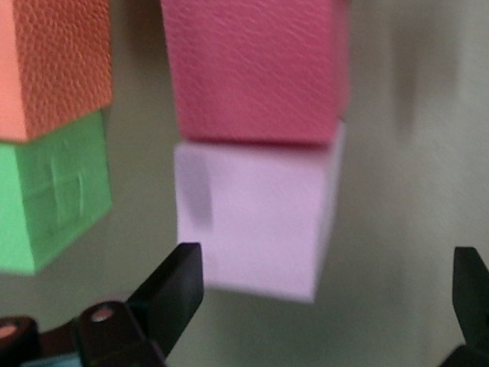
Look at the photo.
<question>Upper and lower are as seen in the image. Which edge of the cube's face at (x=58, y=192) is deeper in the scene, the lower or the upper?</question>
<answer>Lower.</answer>
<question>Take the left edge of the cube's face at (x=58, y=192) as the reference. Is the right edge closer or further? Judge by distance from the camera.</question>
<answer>Further.</answer>
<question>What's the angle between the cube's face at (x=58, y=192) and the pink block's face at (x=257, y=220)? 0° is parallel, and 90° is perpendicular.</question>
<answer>88 degrees.</answer>
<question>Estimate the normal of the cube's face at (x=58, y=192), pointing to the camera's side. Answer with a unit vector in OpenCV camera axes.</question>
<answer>[0.96, 0.10, -0.25]</answer>
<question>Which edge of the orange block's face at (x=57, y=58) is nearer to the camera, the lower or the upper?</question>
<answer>Upper.</answer>
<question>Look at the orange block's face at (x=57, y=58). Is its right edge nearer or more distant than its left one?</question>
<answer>More distant.</answer>
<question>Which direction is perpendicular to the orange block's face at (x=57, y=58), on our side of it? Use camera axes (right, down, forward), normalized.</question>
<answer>[0.96, 0.16, -0.23]</answer>
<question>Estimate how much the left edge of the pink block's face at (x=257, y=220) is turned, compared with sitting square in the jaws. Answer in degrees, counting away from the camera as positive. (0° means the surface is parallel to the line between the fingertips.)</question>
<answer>4</answer>
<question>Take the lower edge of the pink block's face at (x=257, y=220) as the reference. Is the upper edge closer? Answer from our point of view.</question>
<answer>Yes.</answer>
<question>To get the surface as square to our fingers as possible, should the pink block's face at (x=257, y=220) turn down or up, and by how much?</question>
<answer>Turn it up by 8 degrees.</answer>
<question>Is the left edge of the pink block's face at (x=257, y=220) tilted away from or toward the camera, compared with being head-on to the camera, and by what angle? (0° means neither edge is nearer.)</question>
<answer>Away by 18 degrees.</answer>
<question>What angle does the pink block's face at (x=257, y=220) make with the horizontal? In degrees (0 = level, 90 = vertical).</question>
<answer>3 degrees.</answer>
